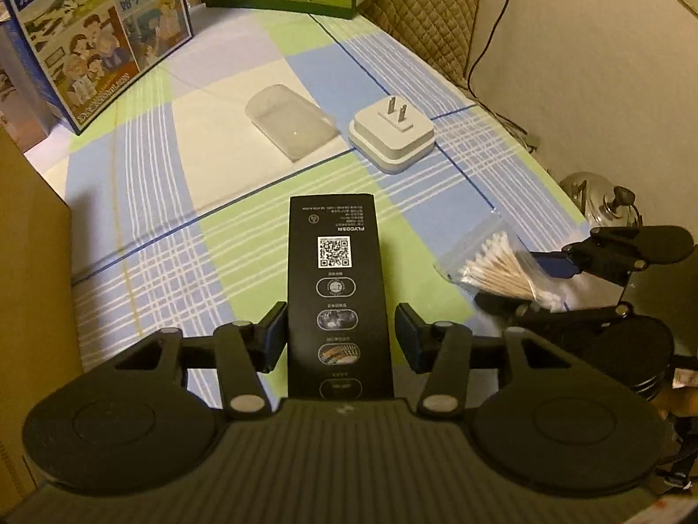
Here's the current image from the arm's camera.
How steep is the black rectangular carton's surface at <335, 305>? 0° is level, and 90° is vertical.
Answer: 1°
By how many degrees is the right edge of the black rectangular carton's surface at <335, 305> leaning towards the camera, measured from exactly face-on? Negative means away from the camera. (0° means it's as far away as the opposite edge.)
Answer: 0
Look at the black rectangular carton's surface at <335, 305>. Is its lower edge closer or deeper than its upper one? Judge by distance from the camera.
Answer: closer
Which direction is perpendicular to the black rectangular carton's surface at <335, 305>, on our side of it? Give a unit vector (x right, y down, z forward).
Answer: [0.04, -0.40, -0.92]
